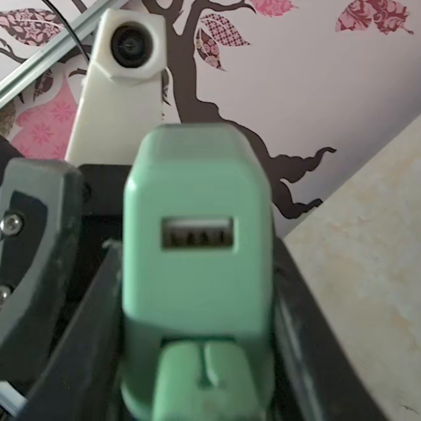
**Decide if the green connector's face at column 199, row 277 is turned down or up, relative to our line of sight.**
Down.

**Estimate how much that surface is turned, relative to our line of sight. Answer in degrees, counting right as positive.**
1

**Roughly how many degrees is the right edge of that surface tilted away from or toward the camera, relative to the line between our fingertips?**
1 degree toward.

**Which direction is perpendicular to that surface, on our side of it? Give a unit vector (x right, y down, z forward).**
(0.03, 0.31, -0.95)

